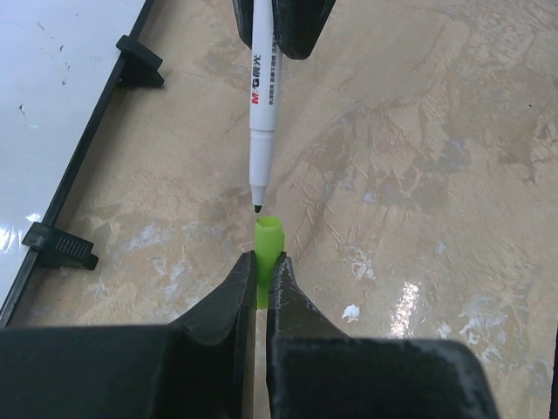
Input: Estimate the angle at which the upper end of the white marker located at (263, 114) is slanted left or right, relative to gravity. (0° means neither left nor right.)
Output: right by 8°
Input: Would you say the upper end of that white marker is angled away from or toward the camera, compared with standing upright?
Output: away from the camera
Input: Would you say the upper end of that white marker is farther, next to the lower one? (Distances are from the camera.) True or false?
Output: false
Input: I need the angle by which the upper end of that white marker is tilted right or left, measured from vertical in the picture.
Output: right by 2°
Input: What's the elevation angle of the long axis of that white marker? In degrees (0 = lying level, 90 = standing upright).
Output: 53°
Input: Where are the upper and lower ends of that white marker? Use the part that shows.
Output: (268, 0) and (259, 212)
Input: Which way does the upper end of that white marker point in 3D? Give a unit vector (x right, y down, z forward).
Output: [0.06, -0.91, -0.41]
